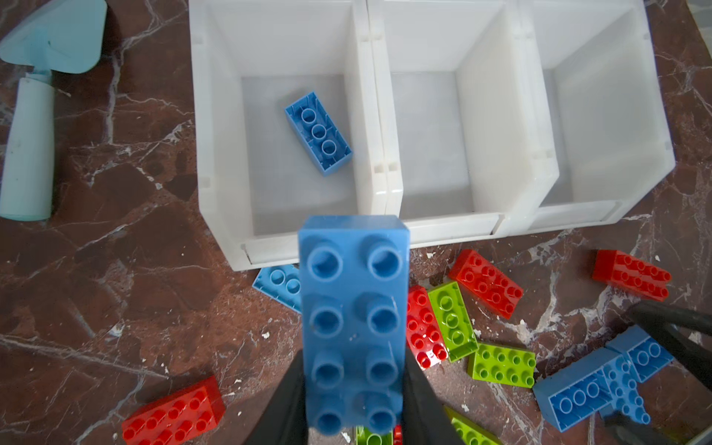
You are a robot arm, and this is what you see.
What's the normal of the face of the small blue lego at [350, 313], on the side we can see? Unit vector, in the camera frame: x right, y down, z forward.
(0.08, 0.19, -0.98)
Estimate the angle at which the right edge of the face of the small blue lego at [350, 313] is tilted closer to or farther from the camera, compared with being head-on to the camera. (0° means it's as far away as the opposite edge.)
4° farther
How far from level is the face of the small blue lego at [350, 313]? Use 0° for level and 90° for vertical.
15°
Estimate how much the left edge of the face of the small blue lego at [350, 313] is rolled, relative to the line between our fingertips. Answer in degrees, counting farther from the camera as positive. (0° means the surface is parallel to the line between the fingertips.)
-3
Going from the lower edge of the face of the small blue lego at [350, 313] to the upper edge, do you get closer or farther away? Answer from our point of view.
closer
